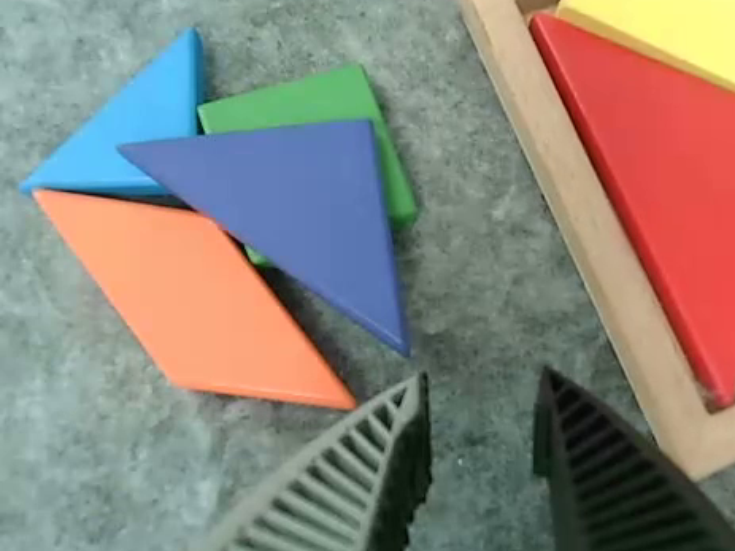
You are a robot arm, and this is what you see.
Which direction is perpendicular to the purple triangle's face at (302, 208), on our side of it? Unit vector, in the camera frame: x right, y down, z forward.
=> x=-0.08, y=-0.28, z=-0.96
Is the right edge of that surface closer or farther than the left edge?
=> Closer.
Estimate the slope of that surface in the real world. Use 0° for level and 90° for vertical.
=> 3 degrees.
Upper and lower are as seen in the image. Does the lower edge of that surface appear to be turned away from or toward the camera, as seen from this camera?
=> Toward.
